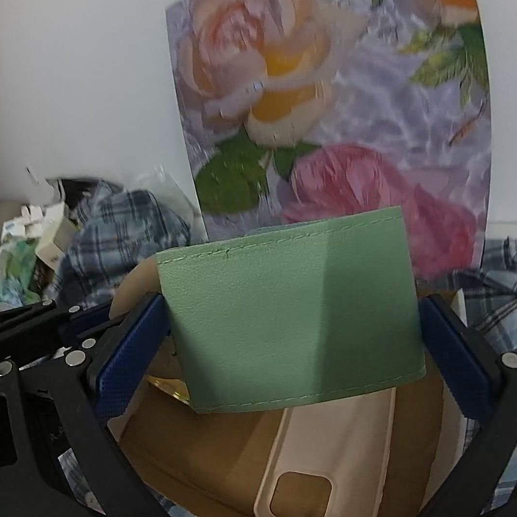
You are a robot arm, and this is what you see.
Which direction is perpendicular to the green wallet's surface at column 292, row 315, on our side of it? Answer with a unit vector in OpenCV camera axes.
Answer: (-0.15, 0.05, -0.99)
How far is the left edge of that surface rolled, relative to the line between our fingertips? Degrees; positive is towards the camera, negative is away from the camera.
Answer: -3
